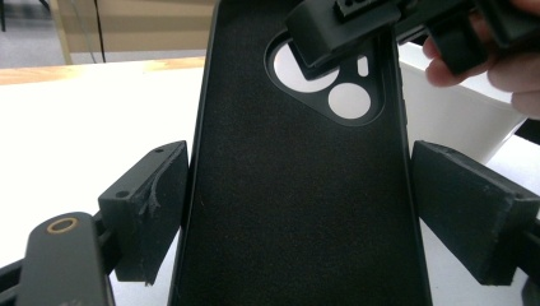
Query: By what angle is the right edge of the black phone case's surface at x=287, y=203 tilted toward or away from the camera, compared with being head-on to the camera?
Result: away by 3 deg
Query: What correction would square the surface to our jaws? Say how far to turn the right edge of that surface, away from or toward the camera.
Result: 0 deg
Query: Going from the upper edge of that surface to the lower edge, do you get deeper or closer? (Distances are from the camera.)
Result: closer
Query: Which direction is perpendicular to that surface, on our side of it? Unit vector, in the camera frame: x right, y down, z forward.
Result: [0.00, -0.45, -0.89]
